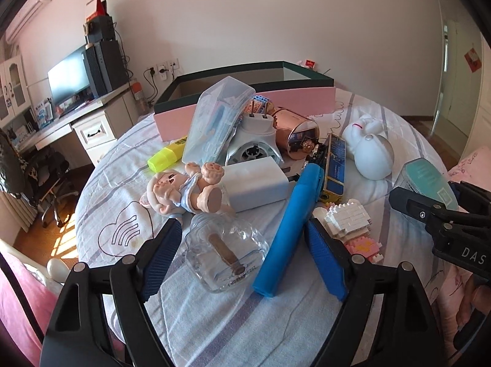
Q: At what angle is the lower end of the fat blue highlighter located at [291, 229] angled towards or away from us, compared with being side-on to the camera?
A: 28° towards us
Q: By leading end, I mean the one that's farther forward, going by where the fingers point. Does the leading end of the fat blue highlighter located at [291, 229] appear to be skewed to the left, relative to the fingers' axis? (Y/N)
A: N
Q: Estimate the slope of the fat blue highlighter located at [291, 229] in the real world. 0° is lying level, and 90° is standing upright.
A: 8°
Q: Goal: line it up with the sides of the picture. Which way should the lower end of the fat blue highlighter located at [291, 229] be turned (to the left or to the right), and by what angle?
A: Turn it 23° to the right
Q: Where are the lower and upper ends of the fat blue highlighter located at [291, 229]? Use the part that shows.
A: [259, 294] and [316, 161]
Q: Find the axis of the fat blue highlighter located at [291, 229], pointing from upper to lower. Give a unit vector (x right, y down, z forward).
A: (-0.46, 0.73, -0.50)
